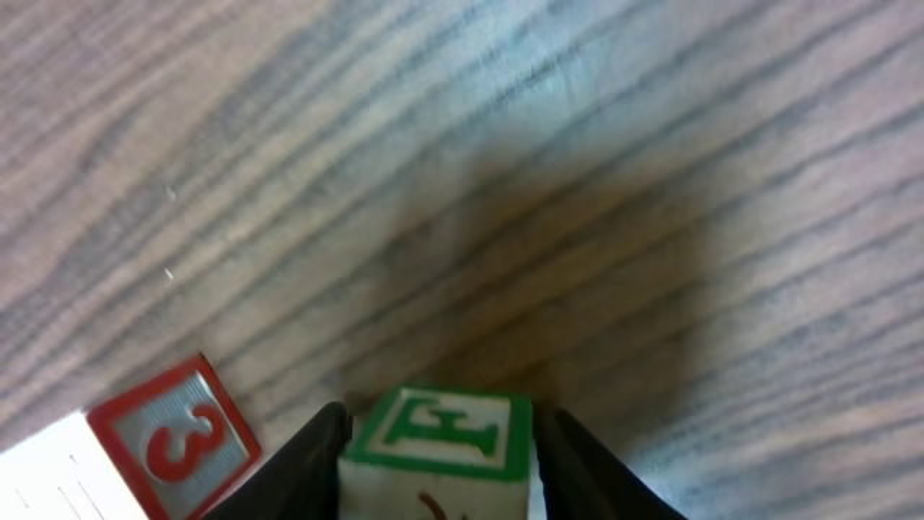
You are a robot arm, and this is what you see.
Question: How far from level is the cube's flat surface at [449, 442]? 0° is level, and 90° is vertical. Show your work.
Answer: Normal (right, down, forward): [0.03, -0.98, -0.19]
Up: [-0.14, 0.16, -0.98]
Result: 89°

